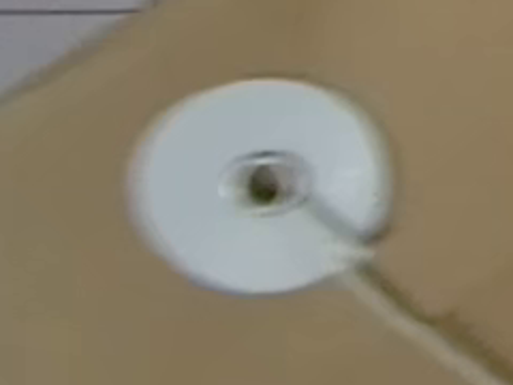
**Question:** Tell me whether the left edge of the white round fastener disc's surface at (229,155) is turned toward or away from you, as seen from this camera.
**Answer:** Away from me.

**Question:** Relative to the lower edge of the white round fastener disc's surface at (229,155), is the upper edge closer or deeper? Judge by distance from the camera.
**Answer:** Closer.

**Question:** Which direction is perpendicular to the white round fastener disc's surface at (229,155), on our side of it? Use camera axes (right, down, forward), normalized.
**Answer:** (-0.45, 0.57, -0.69)

